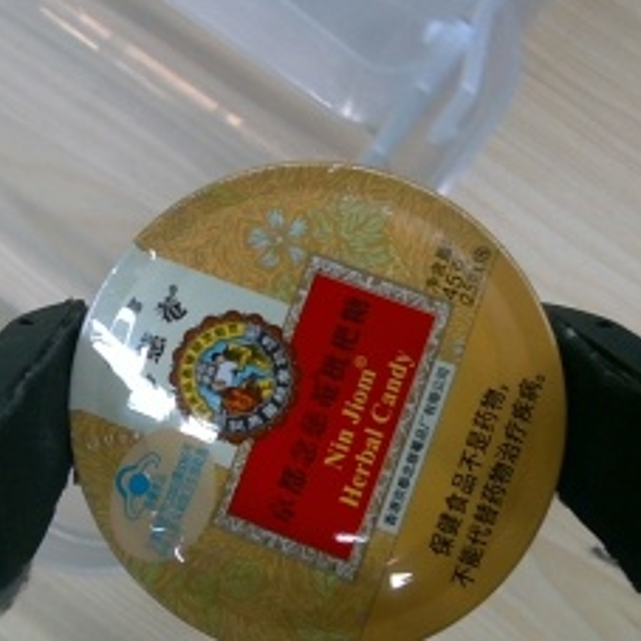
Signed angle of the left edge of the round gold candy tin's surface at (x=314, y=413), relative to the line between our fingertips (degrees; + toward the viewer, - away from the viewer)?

-3

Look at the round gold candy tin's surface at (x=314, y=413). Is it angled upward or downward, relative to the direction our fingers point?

Up

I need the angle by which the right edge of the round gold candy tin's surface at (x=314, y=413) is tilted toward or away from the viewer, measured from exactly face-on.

3 deg away

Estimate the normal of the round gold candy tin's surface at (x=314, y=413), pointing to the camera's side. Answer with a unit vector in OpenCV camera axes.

[0.07, 0.00, -1.00]

